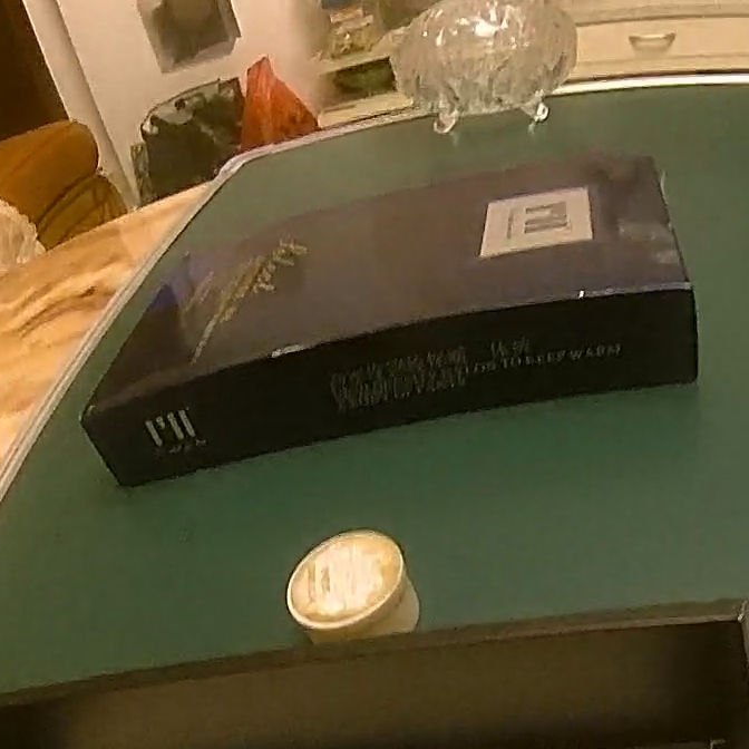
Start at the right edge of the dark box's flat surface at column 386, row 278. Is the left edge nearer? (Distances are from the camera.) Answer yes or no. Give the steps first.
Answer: Normal (right, down, forward): x=-0.30, y=-0.80, z=-0.52
Result: no
